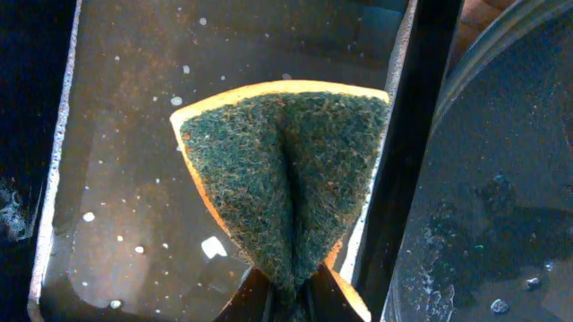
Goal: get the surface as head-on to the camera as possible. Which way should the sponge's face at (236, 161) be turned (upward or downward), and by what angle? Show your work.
Normal (right, down, forward): [-0.04, 0.01, -1.00]
Result: Turn it up by 1 deg.
